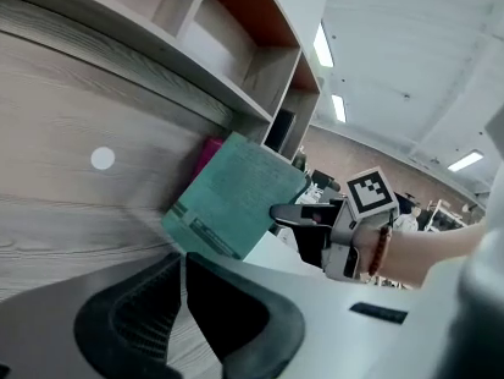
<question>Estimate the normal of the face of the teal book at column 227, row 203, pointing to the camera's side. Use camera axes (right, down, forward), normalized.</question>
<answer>(-0.09, -0.21, -0.97)</answer>
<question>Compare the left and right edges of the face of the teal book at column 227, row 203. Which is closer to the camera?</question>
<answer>the right edge</answer>
